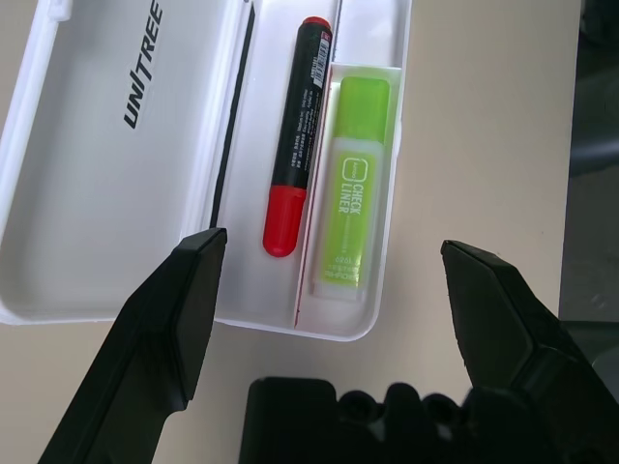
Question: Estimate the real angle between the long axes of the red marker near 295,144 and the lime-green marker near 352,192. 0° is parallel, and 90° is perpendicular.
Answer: 0 degrees

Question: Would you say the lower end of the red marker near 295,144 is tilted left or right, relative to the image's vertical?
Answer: left

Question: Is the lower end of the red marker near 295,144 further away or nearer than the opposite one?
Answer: nearer

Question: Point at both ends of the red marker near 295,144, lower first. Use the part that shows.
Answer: 277,256 and 317,17

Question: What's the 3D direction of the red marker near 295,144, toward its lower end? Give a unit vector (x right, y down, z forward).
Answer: x=-0.15, y=0.98, z=-0.15

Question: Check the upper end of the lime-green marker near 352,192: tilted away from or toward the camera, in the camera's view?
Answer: away from the camera

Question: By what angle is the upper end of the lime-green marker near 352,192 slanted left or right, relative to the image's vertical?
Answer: 8 degrees right

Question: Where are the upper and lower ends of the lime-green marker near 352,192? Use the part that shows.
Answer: 368,78 and 337,299

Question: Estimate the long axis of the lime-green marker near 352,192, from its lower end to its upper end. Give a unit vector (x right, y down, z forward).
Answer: x=0.15, y=-0.98, z=0.16

